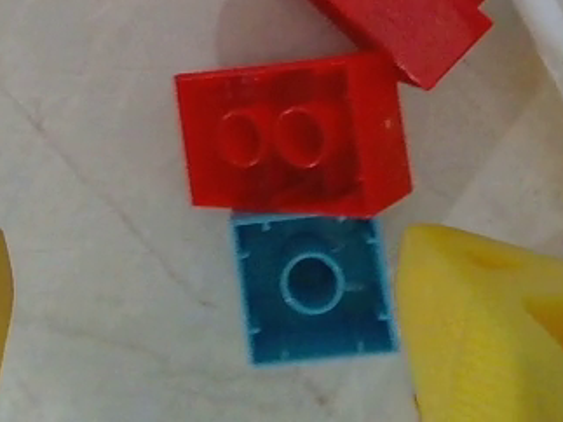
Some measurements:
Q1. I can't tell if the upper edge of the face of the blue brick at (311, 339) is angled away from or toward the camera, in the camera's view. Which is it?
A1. Toward

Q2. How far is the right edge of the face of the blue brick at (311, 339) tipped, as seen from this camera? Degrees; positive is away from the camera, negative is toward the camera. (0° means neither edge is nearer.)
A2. 4

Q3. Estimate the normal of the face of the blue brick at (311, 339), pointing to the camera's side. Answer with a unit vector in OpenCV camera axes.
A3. [0.03, 0.15, -0.99]

